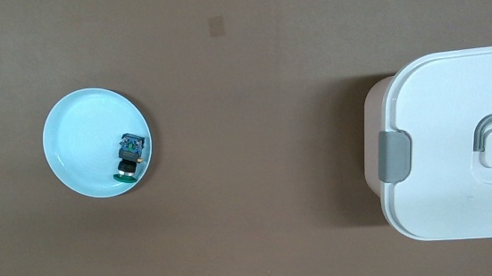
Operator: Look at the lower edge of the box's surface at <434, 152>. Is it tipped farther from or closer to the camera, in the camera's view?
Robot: Farther from the camera
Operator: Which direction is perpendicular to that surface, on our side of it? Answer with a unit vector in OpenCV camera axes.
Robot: [0.05, 0.11, -0.99]
